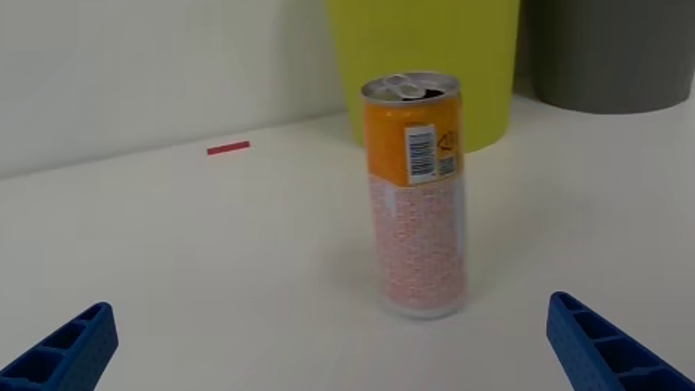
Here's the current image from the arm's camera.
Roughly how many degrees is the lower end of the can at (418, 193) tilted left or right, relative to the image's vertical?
right by 5°

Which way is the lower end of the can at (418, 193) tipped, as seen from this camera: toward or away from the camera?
away

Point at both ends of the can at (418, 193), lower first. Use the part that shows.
(429, 317) and (407, 73)

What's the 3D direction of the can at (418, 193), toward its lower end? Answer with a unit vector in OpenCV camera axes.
(0.12, 0.89, 0.45)

